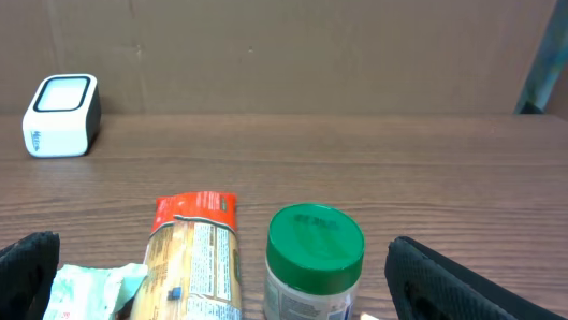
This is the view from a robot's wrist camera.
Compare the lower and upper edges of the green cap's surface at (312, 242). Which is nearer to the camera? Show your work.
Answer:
Normal (right, down, forward): x=0.04, y=-0.85, z=-0.52
Result: lower
